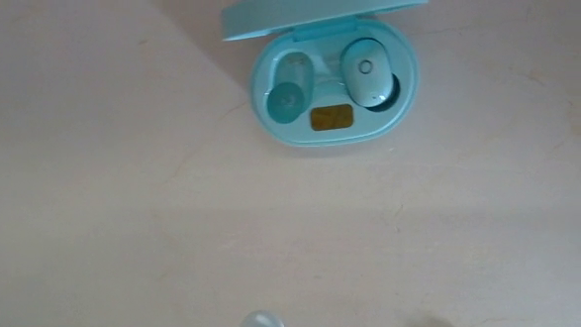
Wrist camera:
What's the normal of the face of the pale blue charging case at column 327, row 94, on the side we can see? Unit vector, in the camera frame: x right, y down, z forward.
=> [-0.17, 0.25, -0.95]
